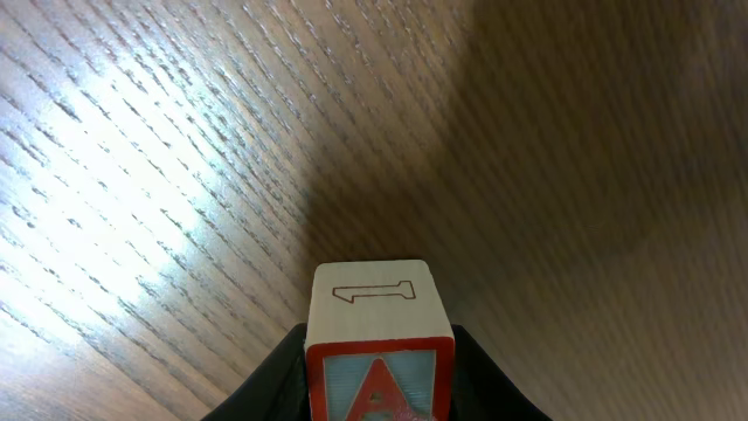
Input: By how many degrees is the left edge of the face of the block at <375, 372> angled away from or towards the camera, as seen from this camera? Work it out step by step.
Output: Normal (right, down, forward): (0.05, 0.28, -0.96)
Result: 4 degrees towards
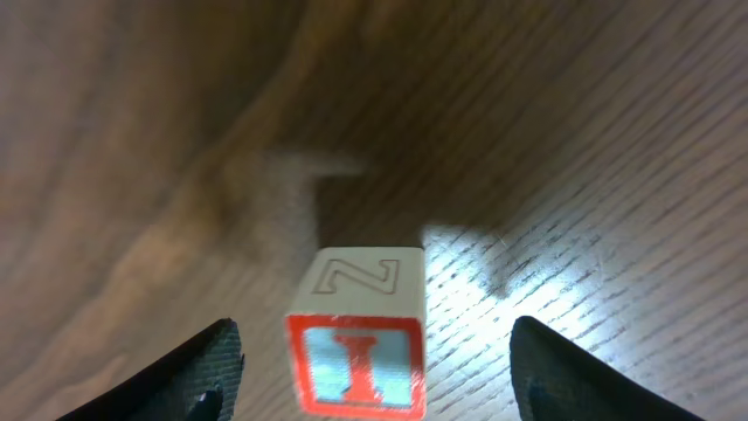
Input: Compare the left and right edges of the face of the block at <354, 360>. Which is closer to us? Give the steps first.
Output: Normal (right, down, forward): (-0.15, 0.35, -0.92)
Result: right
